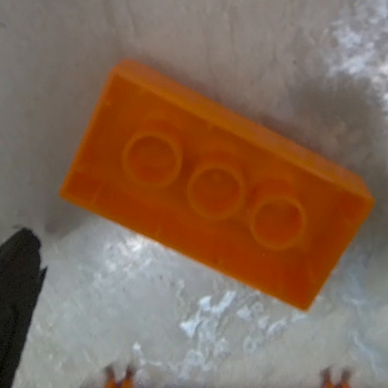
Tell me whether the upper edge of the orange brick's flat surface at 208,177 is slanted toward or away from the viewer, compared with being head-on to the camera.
Toward the viewer.
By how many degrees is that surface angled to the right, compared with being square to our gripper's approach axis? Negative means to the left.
-1
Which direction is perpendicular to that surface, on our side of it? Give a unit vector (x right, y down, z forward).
(-0.08, 0.52, -0.85)
